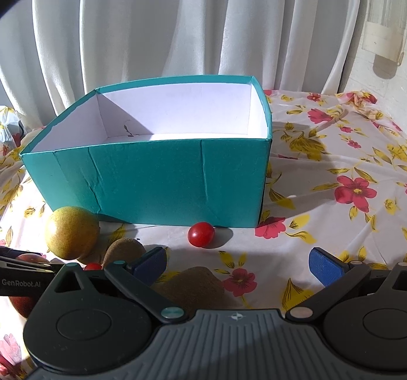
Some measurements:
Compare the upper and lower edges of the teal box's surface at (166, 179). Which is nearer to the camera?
the upper edge
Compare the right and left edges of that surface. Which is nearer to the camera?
the right edge
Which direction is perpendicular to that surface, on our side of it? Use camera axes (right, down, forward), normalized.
[-0.09, 0.70, -0.71]
